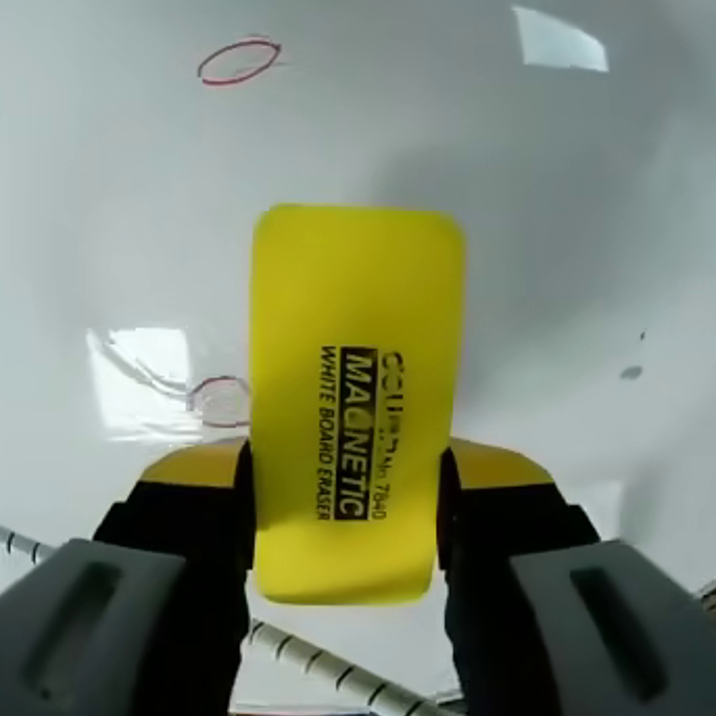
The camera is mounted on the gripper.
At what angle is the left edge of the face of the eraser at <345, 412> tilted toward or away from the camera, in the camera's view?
2 degrees toward
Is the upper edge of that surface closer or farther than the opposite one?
Closer
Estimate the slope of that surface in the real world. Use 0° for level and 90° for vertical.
4 degrees
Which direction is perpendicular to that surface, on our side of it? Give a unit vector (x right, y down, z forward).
x=0.06, y=0.15, z=-0.99
